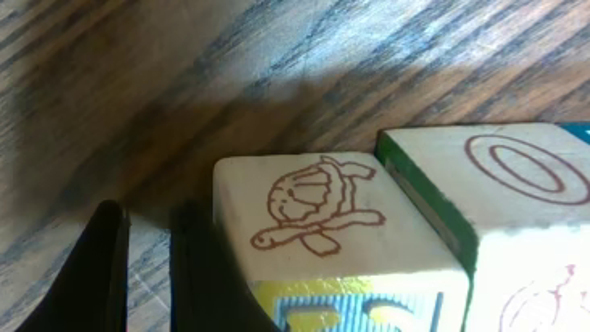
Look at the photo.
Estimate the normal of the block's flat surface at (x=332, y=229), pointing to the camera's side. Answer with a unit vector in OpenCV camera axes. (0.09, -0.82, -0.56)
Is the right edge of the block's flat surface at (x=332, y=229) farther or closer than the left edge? Farther
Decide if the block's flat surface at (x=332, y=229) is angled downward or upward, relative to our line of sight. Up
